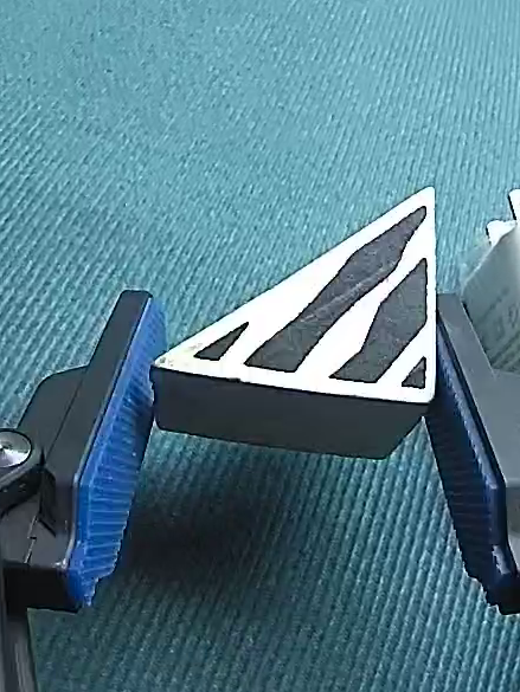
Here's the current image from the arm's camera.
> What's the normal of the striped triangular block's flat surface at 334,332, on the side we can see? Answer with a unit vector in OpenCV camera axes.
x=0.07, y=-0.45, z=-0.89
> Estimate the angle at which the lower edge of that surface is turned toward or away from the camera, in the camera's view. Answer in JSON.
{"direction": "toward", "degrees": 28}
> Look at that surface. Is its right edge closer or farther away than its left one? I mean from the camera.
farther away
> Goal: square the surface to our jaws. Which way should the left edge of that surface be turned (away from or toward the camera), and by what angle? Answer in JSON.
{"turn": "away", "degrees": 5}
